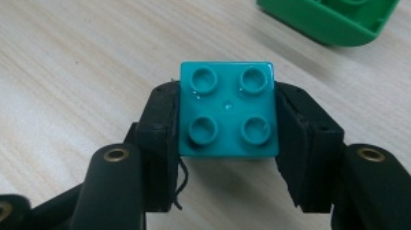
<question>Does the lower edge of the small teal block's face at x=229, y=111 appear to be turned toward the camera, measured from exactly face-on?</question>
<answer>yes</answer>
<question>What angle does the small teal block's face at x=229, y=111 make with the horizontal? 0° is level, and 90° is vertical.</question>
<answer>2 degrees</answer>
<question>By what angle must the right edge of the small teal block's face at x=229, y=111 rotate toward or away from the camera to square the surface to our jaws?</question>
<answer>turn it away from the camera by 5 degrees</answer>
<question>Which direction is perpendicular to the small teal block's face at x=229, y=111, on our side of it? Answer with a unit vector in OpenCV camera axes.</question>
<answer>x=-0.06, y=-0.26, z=-0.97</answer>
